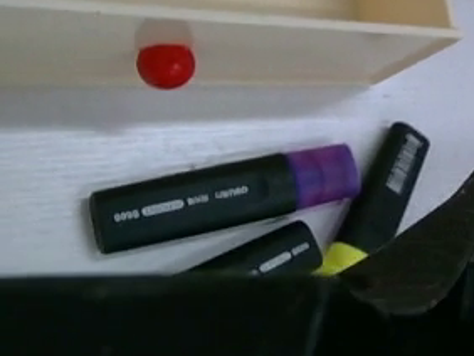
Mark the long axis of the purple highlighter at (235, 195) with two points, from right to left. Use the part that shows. (357, 167) and (92, 226)
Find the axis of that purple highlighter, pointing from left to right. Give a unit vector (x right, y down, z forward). x=0.92, y=-0.18, z=0.36
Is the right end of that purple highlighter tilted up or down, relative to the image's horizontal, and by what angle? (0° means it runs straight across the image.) 13 degrees up
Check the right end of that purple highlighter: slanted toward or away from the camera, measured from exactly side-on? away
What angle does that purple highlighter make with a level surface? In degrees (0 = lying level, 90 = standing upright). 2 degrees
